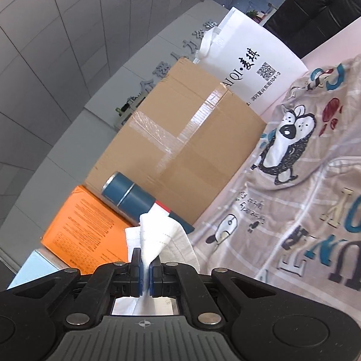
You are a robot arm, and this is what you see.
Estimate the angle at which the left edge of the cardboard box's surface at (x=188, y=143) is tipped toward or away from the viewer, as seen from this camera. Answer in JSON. {"direction": "toward", "degrees": 6}
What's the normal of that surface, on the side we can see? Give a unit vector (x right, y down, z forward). x=0.07, y=0.12, z=-0.99
